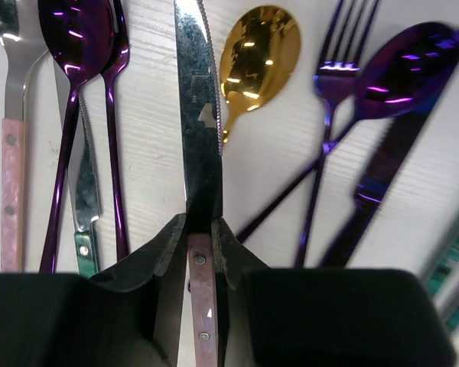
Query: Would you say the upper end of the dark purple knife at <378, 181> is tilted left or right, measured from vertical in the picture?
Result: right
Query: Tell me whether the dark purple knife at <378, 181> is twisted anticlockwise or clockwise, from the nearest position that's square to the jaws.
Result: clockwise
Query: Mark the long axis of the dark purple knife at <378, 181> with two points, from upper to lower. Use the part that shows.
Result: <435, 75> and <330, 272>
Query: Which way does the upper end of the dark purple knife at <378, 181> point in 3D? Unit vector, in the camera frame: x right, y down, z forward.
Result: x=0.36, y=-0.91, z=-0.21
